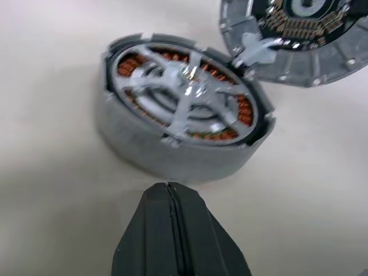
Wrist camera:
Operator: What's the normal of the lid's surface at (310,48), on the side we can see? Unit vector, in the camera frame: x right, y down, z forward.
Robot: x=-0.35, y=0.28, z=-0.89
